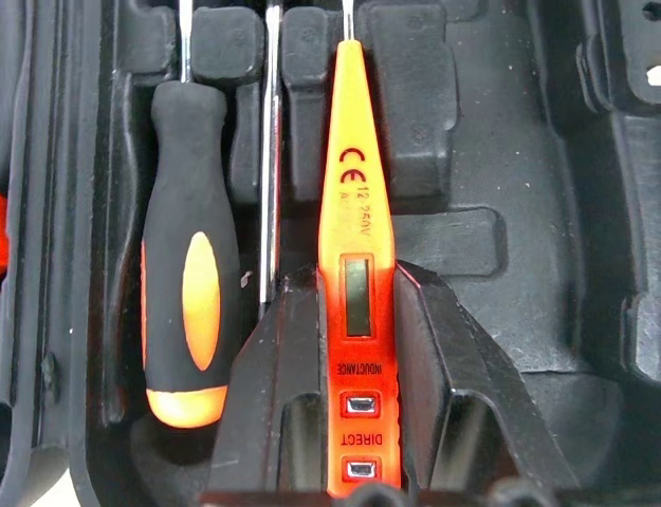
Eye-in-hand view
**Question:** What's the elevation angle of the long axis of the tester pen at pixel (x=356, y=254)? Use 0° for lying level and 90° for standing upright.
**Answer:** 1 degree

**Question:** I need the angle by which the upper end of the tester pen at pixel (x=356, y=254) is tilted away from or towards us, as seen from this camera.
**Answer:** 9 degrees away from us

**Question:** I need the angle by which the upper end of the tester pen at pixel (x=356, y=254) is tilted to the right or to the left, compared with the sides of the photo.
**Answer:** 2 degrees to the left

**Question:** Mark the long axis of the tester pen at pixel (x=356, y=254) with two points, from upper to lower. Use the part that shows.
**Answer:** (x=347, y=12) and (x=364, y=497)

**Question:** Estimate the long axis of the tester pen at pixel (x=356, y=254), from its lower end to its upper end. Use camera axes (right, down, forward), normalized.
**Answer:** x=-0.03, y=-0.99, z=0.12

